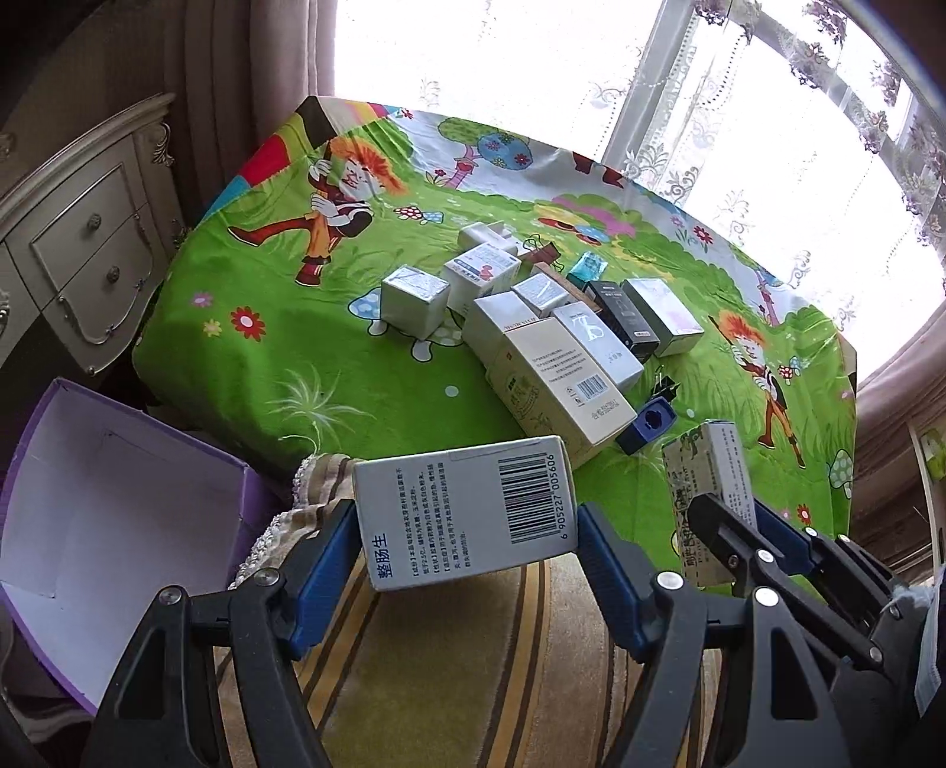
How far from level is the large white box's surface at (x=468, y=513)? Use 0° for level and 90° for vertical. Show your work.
Normal (right, down, forward): [0.17, -0.34, -0.93]
Up: [0.20, -0.58, -0.79]
Result: 16°
